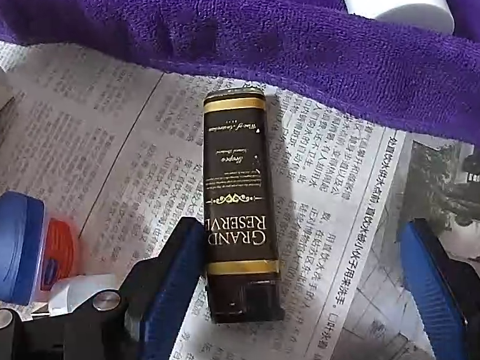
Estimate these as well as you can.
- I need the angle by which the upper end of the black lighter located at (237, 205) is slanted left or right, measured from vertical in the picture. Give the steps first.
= Ends: upper (233, 86); lower (246, 322)
Result: Left by 3 deg
